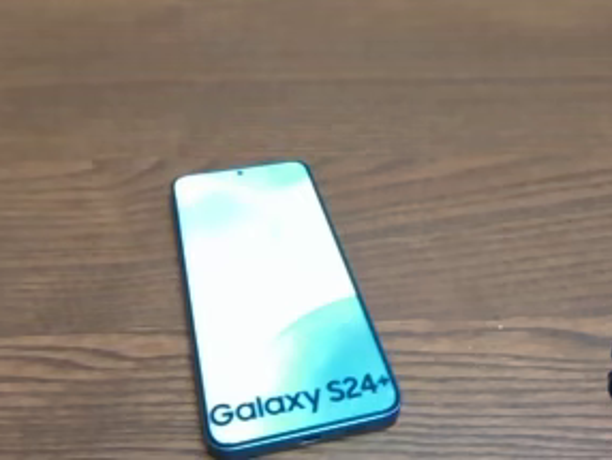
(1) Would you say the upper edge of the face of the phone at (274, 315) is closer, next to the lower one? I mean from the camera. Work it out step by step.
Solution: Normal (right, down, forward): x=0.02, y=-0.73, z=-0.68
Result: No
